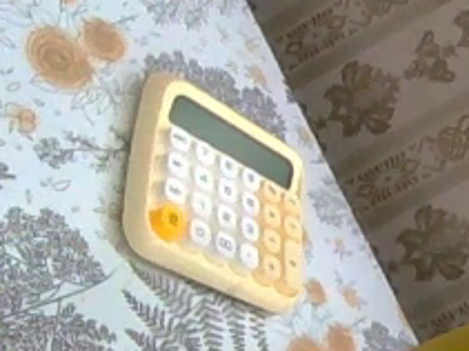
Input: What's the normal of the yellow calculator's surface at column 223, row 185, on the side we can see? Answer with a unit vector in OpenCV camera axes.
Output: [0.71, -0.43, -0.55]
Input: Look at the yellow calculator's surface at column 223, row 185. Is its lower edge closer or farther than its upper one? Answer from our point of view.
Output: closer
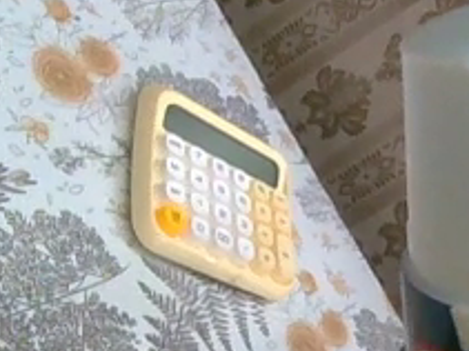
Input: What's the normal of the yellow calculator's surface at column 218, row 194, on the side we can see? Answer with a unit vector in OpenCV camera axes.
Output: [0.69, -0.47, -0.54]
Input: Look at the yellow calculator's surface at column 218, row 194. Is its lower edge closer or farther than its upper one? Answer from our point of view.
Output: closer
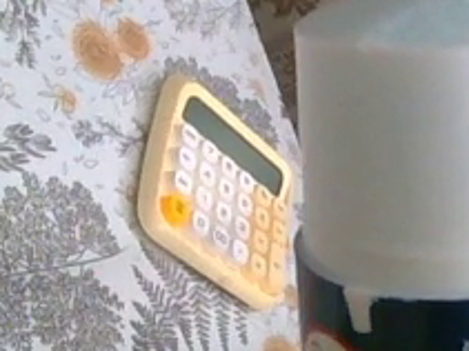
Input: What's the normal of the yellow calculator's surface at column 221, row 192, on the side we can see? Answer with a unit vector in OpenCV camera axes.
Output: [0.77, -0.36, -0.53]
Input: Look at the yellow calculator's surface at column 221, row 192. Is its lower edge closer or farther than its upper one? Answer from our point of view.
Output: closer
